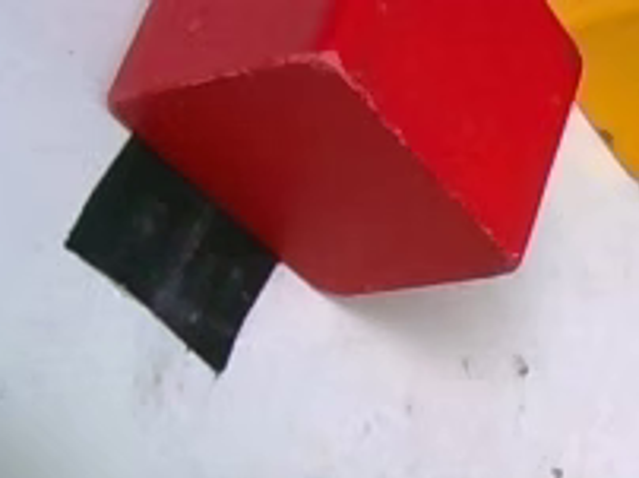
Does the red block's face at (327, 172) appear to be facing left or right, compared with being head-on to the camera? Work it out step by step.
Normal (right, down, forward): [-0.34, 0.80, -0.50]
Result: left
